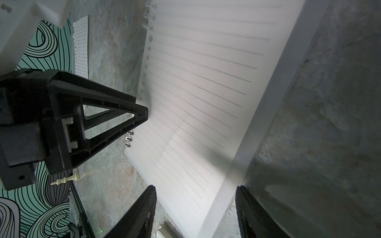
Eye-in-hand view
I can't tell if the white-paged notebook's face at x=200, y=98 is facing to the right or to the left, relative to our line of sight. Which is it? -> Left.
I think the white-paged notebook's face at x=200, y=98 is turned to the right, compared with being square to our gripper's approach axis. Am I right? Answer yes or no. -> No.
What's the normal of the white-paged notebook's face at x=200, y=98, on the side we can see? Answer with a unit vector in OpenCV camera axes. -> [-0.63, 0.07, -0.77]
